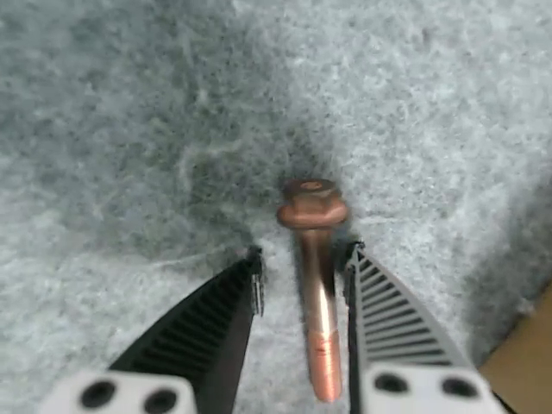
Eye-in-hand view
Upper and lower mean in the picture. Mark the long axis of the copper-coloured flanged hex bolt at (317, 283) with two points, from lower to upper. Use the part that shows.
(328, 401) and (308, 179)
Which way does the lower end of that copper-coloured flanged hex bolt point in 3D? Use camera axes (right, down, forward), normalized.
x=0.11, y=0.92, z=0.37
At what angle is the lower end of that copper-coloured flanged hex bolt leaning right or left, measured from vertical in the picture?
5 degrees right
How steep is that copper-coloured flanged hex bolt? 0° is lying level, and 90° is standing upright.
8 degrees
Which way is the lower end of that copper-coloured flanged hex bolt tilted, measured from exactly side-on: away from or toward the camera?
Away
